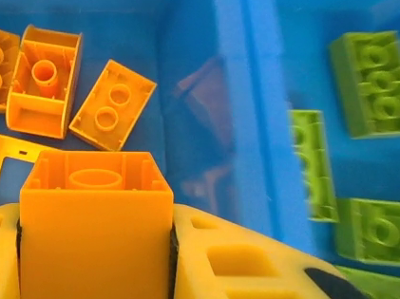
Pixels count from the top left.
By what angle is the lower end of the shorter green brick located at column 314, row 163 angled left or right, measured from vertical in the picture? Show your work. Ends: lower column 327, row 221; upper column 302, row 109
Result: Right by 12 deg.
